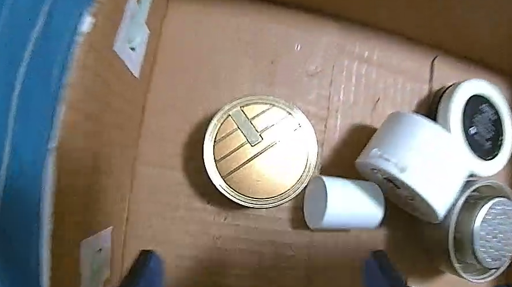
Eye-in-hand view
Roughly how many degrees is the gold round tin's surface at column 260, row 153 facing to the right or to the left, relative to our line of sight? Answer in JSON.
{"direction": "right", "degrees": 10}
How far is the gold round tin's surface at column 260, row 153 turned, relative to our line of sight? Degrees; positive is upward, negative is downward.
1
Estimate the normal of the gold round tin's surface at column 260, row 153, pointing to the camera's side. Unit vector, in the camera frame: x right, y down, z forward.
x=0.16, y=-0.05, z=-0.99
